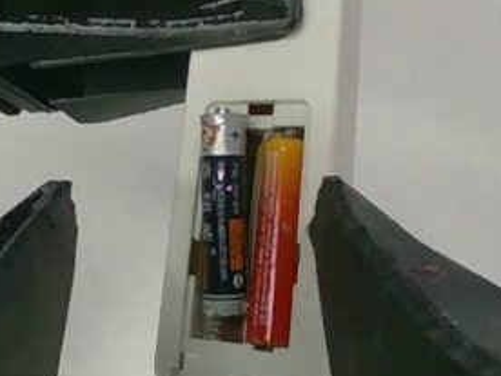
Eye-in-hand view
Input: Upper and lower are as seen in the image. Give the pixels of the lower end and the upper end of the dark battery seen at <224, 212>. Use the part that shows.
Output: <224, 317> and <223, 111>
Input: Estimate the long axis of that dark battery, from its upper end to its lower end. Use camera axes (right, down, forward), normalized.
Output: [0.01, 0.99, -0.11]
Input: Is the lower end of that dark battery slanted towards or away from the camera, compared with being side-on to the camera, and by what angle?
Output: 4 degrees towards the camera.
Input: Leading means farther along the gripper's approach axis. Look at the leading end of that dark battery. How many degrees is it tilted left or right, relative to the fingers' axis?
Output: 0 degrees.
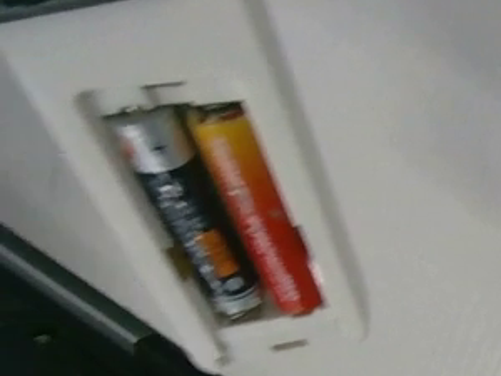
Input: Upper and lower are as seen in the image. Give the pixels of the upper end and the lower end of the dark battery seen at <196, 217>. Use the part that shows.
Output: <132, 109> and <252, 312>
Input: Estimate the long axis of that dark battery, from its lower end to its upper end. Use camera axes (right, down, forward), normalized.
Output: [-0.34, -0.85, -0.40]
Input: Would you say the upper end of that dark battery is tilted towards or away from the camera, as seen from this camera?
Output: Towards the camera.
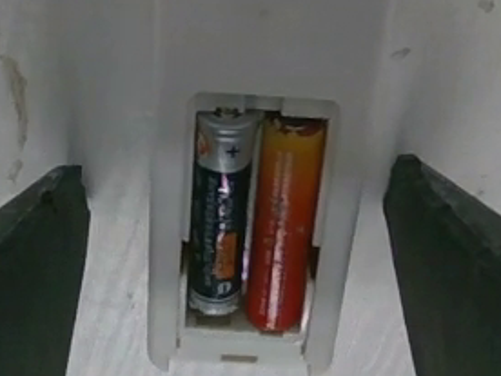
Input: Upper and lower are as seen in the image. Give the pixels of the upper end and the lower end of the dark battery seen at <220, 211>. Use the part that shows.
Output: <226, 110> and <213, 315>
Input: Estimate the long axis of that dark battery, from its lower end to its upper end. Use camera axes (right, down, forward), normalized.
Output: [0.07, -0.81, -0.58]
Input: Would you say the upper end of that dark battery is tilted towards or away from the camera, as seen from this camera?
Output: Towards the camera.
